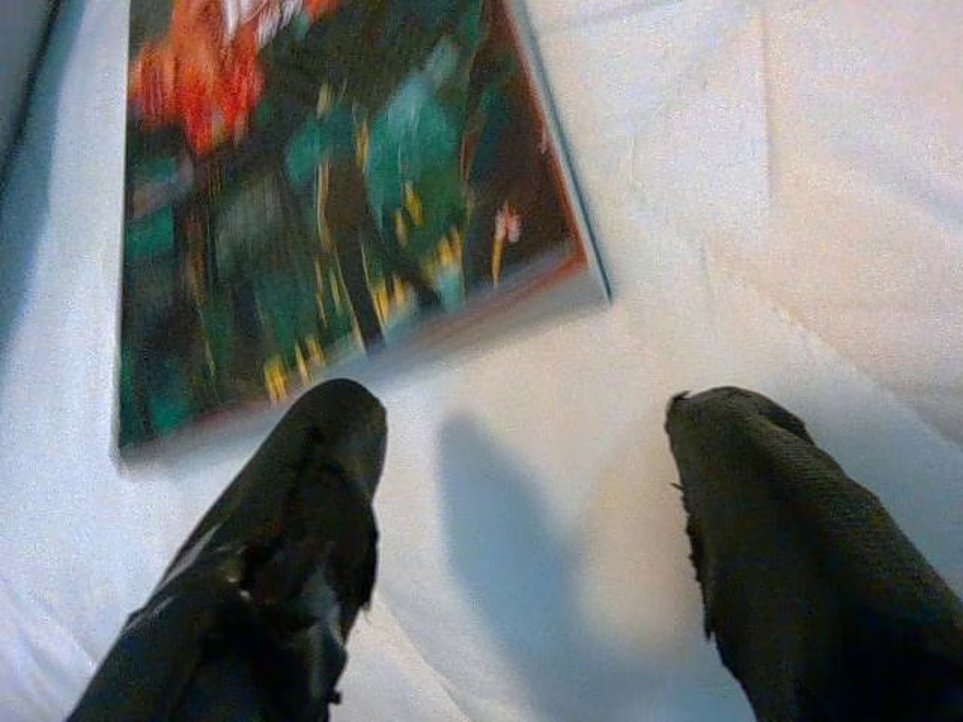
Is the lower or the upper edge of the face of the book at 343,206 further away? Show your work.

Normal (right, down, forward): (-0.53, -0.14, -0.83)
Result: The upper edge

